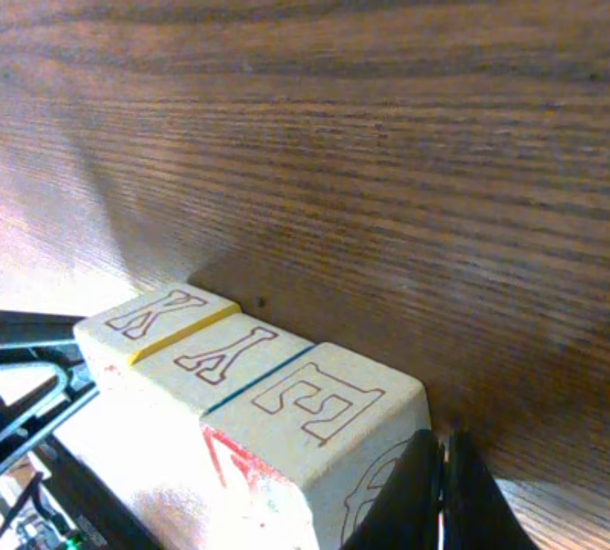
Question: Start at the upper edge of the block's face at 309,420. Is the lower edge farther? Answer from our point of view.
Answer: No

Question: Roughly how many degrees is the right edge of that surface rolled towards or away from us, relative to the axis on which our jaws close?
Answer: 2° towards us

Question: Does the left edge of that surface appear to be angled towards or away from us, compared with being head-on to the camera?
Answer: Away from us

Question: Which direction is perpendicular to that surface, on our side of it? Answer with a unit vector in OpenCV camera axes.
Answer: x=-0.14, y=-0.92, z=-0.37

